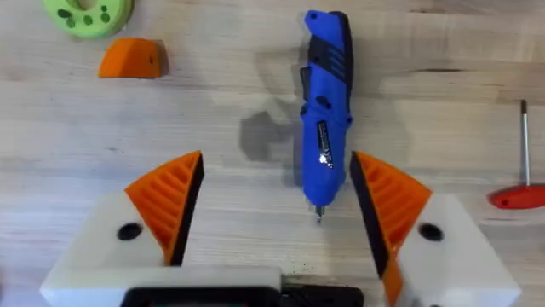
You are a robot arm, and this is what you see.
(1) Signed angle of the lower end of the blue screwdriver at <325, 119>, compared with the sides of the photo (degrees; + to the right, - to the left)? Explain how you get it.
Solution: Ends: lower <319, 222>; upper <332, 10>
Result: -3
